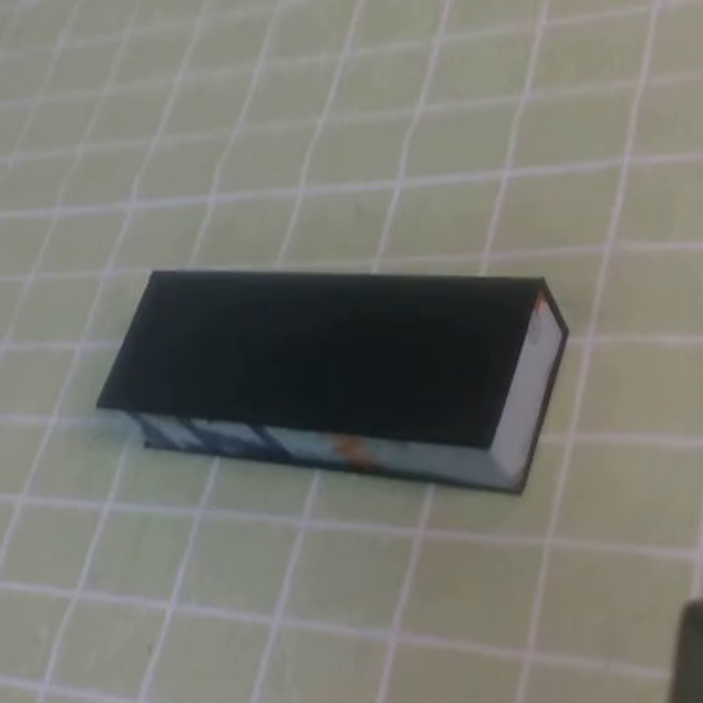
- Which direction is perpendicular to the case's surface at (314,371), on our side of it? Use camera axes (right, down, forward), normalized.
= (-0.41, -0.49, -0.77)
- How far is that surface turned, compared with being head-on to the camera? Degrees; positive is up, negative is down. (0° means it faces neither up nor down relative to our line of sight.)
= 32
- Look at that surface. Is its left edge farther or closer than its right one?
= farther
